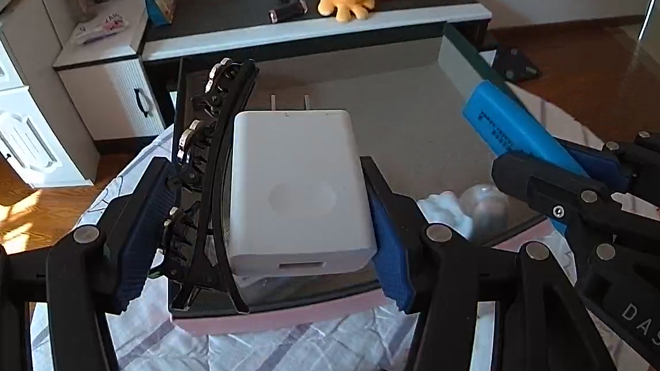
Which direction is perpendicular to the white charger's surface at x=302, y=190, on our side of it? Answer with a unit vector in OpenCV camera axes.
[0.13, -0.45, -0.88]
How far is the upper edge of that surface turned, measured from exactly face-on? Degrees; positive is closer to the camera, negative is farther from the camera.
-26
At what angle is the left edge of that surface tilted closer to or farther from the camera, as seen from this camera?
closer by 5 deg
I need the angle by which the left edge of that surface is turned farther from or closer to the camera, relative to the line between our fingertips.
farther by 2 deg
